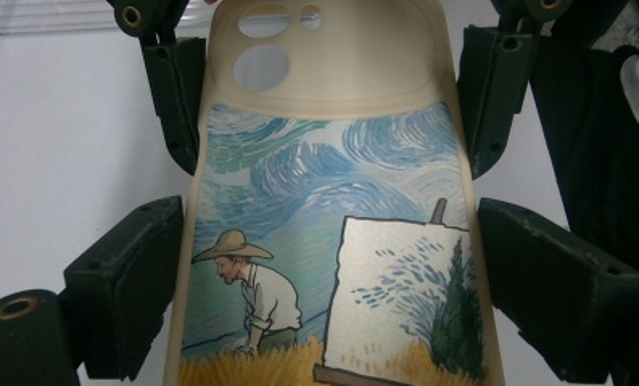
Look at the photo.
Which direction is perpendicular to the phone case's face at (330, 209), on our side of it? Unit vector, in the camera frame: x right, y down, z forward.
(0.06, -0.34, -0.94)
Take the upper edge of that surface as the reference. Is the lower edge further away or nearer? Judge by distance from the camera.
nearer
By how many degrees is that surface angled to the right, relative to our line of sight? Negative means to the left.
5
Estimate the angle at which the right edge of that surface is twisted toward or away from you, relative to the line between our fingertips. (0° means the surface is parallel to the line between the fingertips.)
0°
